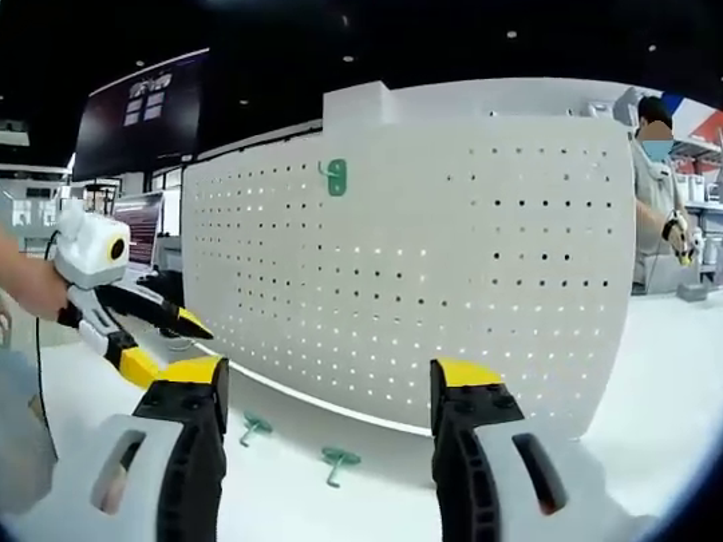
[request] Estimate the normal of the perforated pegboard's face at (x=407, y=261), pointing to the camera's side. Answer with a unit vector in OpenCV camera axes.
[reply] [-0.42, 0.14, -0.90]
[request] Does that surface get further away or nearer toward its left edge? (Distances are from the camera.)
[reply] Further away
